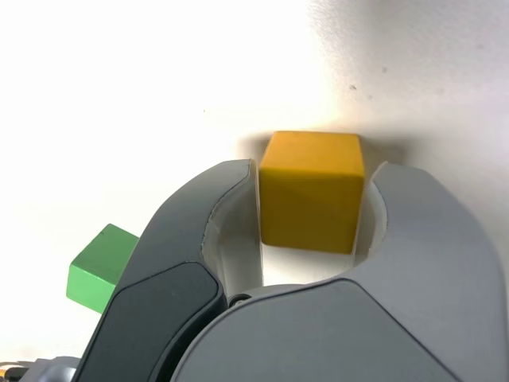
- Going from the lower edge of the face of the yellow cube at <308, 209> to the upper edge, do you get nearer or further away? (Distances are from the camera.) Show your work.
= Normal (right, down, forward): (-0.21, 0.44, -0.88)
Result: Nearer
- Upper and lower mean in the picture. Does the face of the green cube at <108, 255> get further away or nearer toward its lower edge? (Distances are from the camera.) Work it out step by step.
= Normal (right, down, forward): (0.38, -0.73, -0.57)
Result: Nearer
